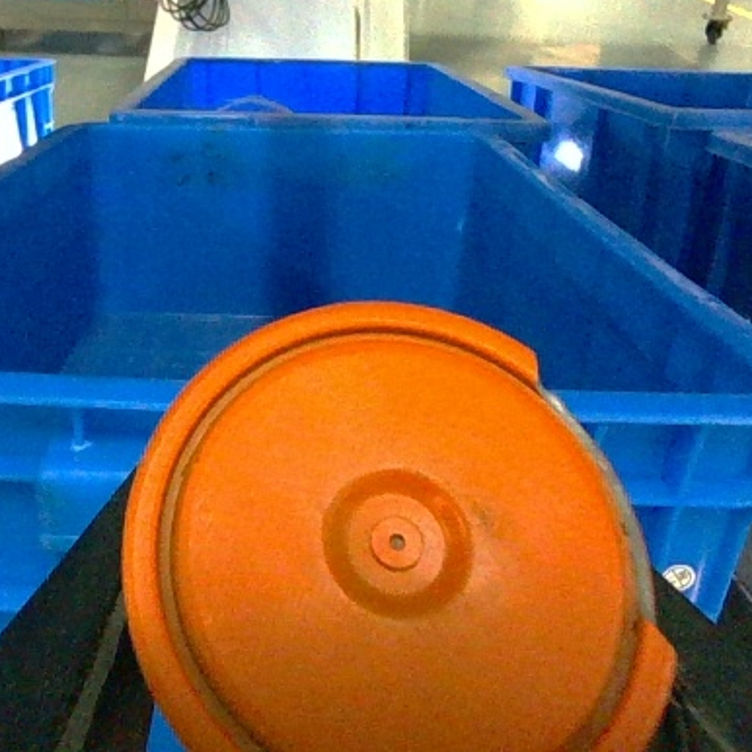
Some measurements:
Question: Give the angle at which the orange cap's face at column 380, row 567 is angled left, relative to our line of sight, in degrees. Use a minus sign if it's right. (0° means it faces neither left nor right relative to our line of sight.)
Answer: -6

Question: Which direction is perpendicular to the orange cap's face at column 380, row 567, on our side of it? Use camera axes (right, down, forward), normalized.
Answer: x=0.11, y=-0.19, z=-0.98

